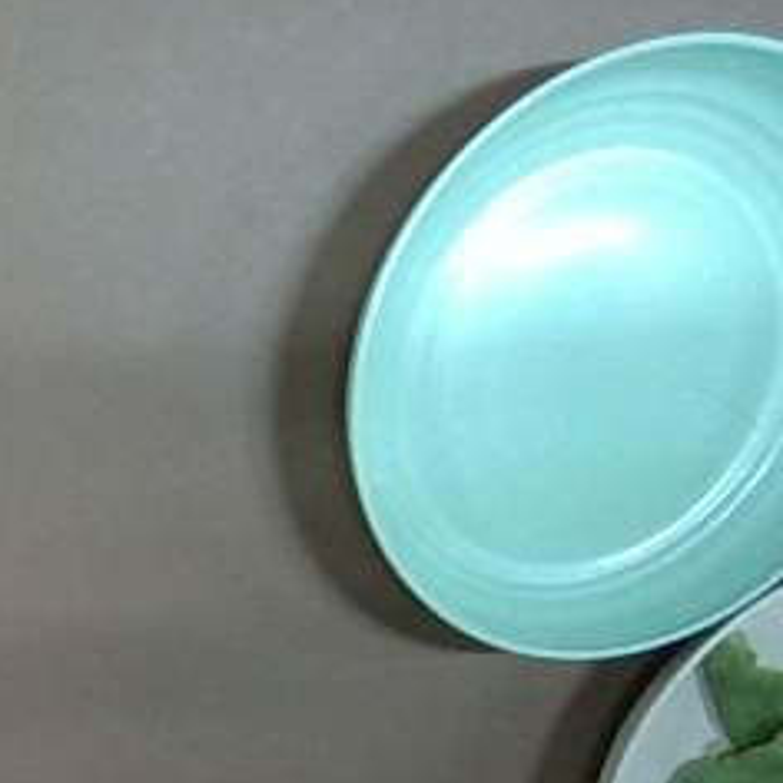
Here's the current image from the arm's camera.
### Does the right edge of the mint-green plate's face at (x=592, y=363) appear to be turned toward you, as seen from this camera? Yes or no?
no

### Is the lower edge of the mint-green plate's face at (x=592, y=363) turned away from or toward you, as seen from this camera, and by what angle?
away by 6°

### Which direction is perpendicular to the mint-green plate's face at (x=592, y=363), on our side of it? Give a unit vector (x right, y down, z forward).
x=0.52, y=0.09, z=-0.85

